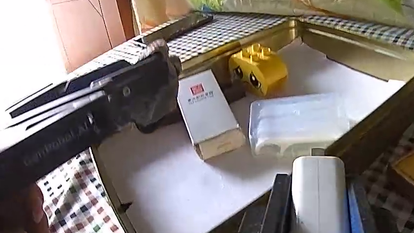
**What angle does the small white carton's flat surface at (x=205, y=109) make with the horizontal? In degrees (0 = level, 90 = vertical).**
15°.

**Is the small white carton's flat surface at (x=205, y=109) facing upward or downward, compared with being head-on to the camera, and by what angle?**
42° up.

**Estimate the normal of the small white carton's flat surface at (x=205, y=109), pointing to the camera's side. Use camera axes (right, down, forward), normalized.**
x=-0.17, y=-0.64, z=-0.75

